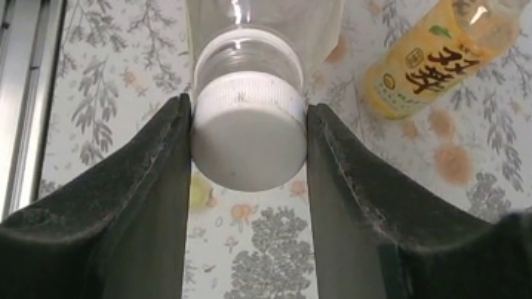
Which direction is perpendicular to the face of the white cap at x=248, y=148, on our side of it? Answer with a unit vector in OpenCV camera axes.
x=0.01, y=0.68, z=-0.73

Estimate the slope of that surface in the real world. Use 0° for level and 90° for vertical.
62 degrees

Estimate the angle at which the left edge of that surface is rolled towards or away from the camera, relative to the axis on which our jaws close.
0 degrees

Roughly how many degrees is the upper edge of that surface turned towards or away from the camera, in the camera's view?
Towards by 43 degrees

